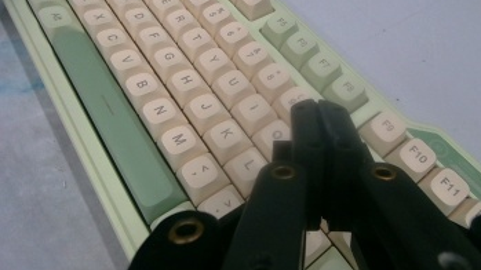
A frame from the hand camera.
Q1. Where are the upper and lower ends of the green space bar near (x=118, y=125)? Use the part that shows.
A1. (x=63, y=26) and (x=167, y=212)

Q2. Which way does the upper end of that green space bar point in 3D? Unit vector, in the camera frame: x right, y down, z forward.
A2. (-0.55, -0.73, 0.42)

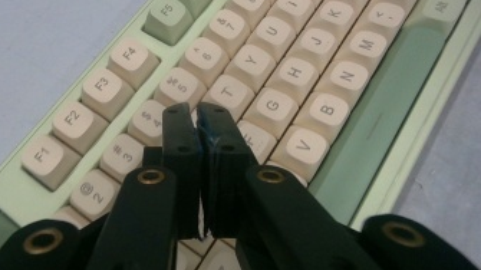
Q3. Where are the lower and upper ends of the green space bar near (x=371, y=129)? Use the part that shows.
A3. (x=325, y=214) and (x=425, y=28)

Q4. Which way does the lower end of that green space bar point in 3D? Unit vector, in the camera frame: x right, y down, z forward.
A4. (-0.50, 0.77, -0.38)

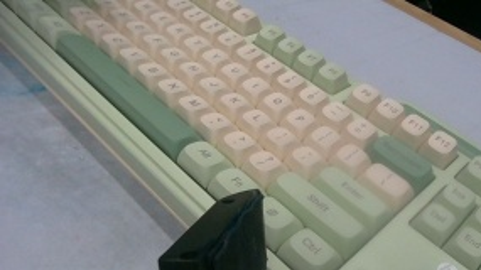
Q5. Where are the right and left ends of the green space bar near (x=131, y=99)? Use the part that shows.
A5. (x=188, y=150) and (x=62, y=35)

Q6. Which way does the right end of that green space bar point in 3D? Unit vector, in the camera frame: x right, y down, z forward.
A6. (0.60, 0.50, -0.62)

